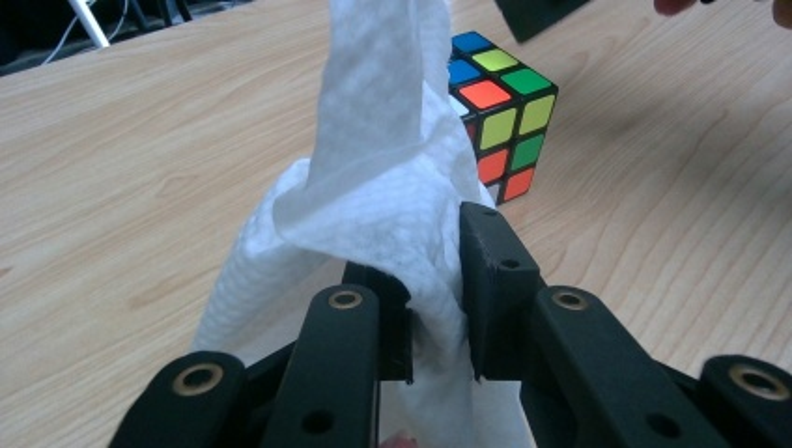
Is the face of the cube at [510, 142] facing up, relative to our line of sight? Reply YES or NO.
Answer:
NO
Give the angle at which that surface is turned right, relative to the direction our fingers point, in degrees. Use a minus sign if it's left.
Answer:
31
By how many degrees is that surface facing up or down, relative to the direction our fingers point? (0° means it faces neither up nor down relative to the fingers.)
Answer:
Down by 30°
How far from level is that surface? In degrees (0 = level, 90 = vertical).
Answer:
89°
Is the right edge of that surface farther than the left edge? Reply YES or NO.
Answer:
YES
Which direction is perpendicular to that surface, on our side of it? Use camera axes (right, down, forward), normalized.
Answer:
[0.46, 0.66, -0.60]
